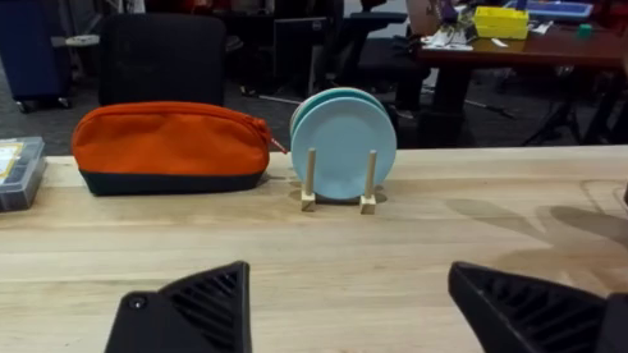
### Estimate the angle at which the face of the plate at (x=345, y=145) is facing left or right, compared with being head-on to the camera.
right by 6 degrees

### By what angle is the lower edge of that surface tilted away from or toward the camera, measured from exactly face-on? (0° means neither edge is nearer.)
away by 15 degrees

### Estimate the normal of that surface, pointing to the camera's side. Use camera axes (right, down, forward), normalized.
(0.04, 0.32, -0.95)

